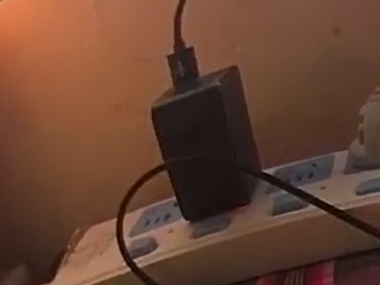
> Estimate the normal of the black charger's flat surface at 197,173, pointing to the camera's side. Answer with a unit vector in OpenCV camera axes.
[-0.18, 0.33, -0.93]
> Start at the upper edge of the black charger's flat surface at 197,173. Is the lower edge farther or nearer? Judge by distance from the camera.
Farther.
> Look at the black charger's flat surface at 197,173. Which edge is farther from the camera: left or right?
Left.
